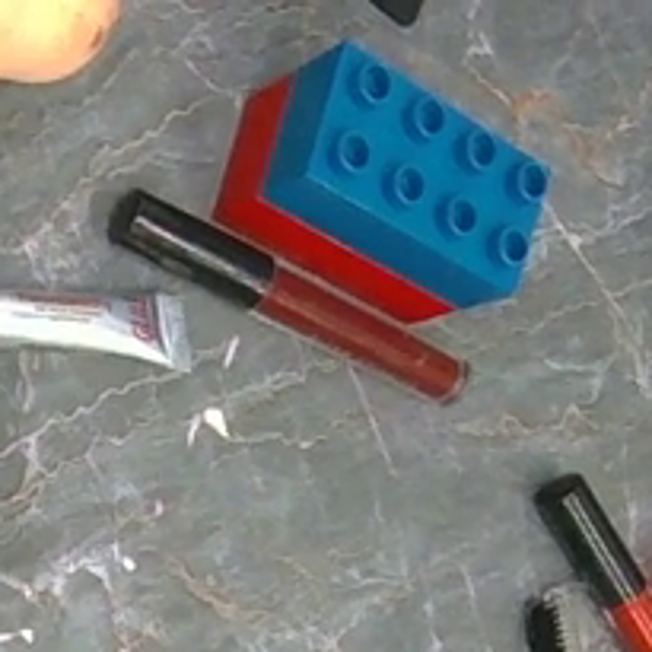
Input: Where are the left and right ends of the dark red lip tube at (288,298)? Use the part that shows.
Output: (115,210) and (463,387)
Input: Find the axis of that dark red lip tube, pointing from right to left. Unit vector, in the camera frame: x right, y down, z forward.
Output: x=-0.78, y=-0.41, z=-0.47
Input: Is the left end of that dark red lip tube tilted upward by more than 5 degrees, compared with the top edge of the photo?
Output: Yes
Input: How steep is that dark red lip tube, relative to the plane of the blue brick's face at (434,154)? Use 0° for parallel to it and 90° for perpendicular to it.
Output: 2 degrees
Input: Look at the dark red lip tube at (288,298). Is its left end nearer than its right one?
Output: Yes
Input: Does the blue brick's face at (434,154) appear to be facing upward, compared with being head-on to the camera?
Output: Yes
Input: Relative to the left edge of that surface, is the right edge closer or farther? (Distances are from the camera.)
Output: Farther
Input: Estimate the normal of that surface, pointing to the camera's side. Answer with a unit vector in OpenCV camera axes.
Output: x=0.58, y=-0.13, z=-0.80
